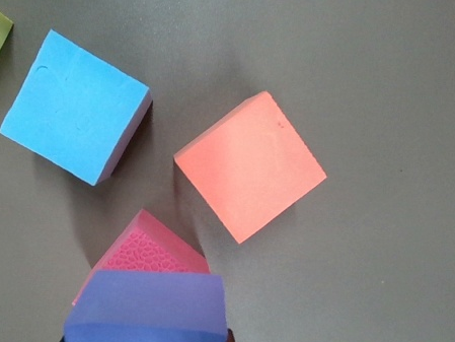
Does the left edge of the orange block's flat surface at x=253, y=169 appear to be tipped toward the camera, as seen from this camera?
Yes.
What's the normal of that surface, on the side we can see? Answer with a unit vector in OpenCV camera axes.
(0.15, 0.07, -0.99)
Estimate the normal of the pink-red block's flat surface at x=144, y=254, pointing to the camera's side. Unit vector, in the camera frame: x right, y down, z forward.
(0.13, 0.06, -0.99)
